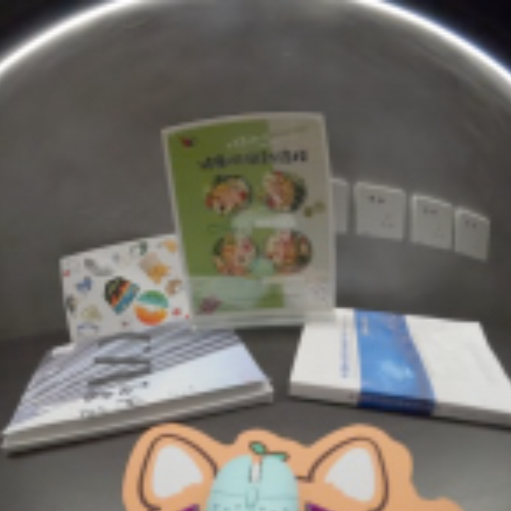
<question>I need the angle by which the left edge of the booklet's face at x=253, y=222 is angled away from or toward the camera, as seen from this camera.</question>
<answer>2° away.</answer>
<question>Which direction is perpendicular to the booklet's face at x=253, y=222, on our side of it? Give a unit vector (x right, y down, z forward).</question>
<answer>(-0.02, 0.17, -0.98)</answer>
